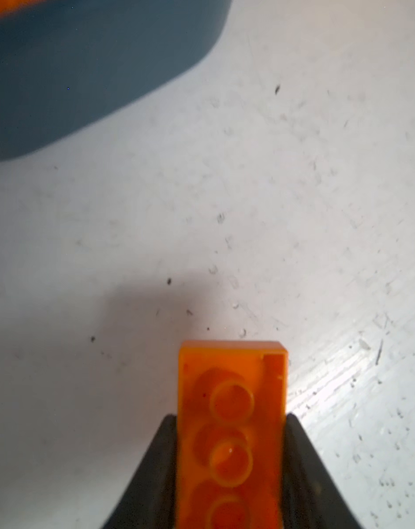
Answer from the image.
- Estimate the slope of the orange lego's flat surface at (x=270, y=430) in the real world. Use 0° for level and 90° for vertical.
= 7°
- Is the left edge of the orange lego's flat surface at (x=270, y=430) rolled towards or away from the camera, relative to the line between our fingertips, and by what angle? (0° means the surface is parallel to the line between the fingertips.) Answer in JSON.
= {"direction": "towards", "degrees": 2}
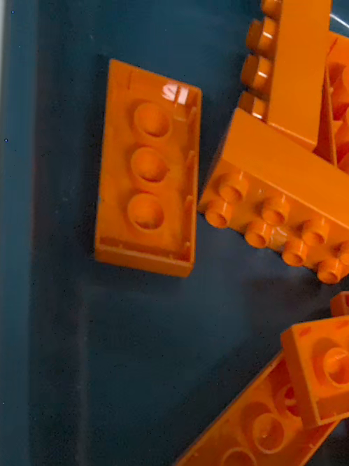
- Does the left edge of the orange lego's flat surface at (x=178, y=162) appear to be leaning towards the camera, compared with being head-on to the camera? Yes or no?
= yes
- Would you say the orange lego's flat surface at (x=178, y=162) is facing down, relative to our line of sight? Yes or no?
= no
